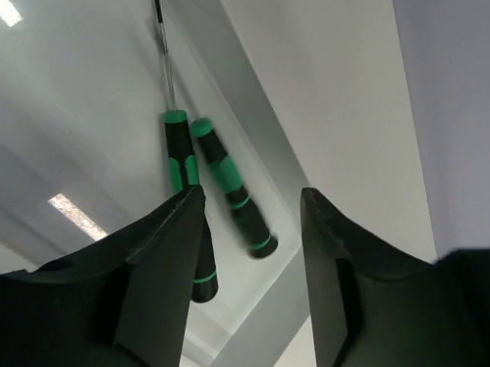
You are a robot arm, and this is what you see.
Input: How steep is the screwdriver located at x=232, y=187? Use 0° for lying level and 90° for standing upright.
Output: 8 deg.
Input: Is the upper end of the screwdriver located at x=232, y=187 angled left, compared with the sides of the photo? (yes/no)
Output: Yes.
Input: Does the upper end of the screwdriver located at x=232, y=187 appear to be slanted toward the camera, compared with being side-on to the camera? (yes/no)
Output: Yes.
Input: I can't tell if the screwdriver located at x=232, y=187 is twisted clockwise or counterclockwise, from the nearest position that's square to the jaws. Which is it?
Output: Counterclockwise.
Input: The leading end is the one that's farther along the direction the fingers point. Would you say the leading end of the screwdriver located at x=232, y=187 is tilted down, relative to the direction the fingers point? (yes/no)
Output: No.
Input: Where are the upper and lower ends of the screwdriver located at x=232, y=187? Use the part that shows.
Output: x=198, y=118 and x=266, y=256
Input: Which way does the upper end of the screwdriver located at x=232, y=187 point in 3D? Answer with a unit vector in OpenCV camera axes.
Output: [-0.37, -0.78, -0.51]
